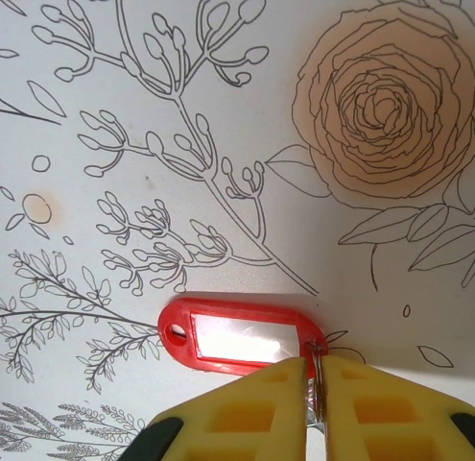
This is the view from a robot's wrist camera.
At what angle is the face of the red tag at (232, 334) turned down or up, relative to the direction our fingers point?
up by 4°

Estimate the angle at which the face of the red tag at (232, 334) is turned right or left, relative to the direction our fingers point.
left by 12°

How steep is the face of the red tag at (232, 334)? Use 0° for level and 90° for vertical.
1°

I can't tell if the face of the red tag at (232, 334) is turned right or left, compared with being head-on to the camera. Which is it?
left

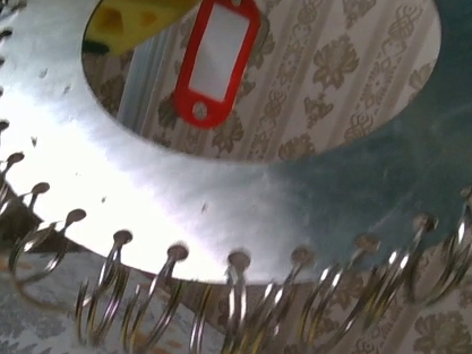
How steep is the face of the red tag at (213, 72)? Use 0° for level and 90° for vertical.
89°

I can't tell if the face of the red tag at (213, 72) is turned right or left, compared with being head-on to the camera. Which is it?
right

